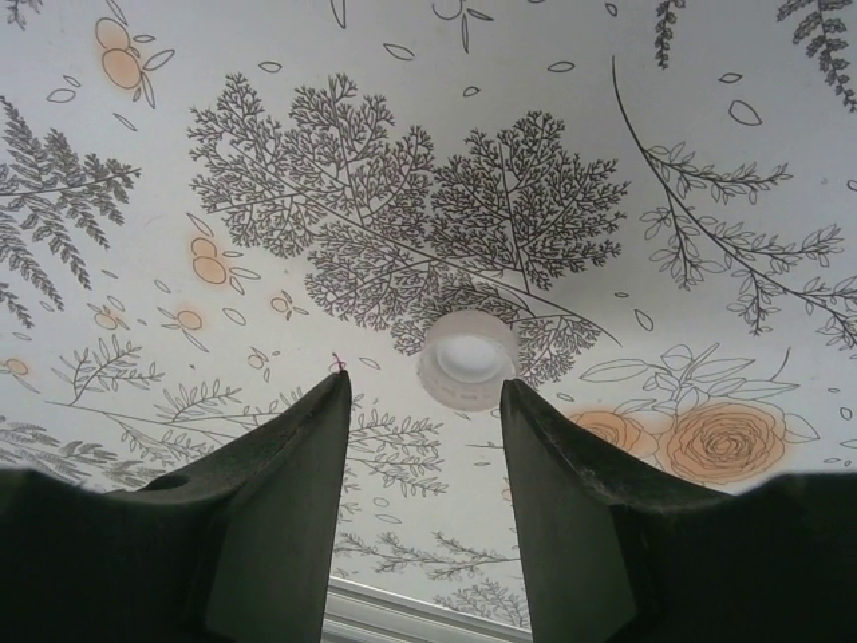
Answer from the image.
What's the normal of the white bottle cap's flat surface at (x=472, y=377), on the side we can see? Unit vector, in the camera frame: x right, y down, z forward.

(-0.16, 0.44, -0.88)

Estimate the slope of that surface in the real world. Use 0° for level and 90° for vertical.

7 degrees

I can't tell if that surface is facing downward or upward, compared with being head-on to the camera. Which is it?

down

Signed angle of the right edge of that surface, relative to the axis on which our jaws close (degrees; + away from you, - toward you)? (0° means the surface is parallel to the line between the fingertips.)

-8

